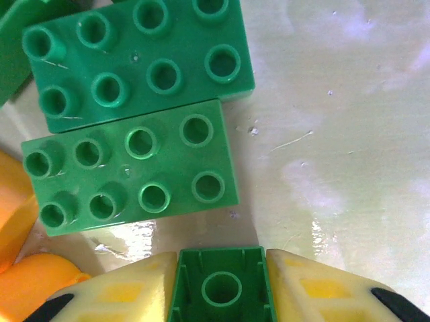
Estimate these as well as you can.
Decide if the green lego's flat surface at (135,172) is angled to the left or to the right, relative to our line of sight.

To the left

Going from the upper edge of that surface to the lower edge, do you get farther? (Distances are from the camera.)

Yes

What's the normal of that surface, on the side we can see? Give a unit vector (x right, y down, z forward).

[-0.07, 0.14, -0.99]

